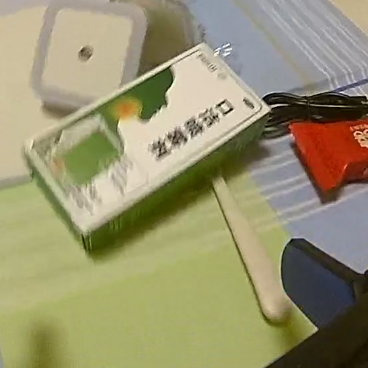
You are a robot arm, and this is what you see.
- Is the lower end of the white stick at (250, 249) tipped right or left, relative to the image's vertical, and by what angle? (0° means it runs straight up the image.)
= 26 deg right.
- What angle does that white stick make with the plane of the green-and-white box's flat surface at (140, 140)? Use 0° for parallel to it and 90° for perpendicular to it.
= 15 deg.
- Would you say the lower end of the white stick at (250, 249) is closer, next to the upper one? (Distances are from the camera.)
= Yes.
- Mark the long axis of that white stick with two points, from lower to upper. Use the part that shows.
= (284, 321) and (215, 177)
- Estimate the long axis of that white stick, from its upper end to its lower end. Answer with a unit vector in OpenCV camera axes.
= x=0.32, y=0.74, z=-0.59
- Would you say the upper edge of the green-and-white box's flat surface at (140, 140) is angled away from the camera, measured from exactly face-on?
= Yes.
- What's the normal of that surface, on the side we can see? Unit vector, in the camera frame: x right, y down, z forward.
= x=0.12, y=-0.42, z=-0.90
